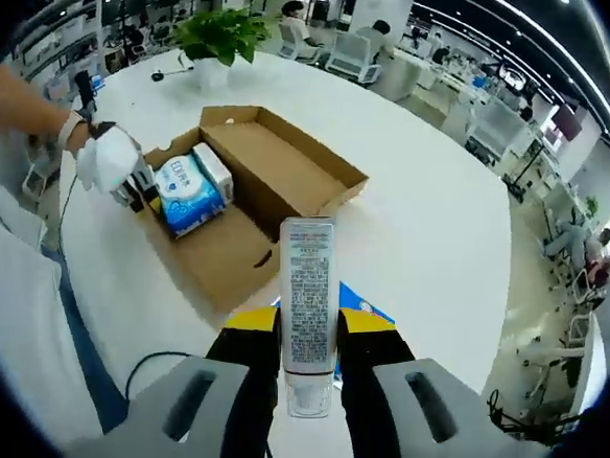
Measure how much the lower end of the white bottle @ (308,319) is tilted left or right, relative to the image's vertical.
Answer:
Right by 1 degree
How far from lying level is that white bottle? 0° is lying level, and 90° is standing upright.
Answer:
29 degrees
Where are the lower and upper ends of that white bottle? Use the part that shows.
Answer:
(310,417) and (305,217)
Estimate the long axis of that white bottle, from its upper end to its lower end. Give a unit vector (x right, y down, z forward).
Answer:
(0.03, 1.00, -0.05)
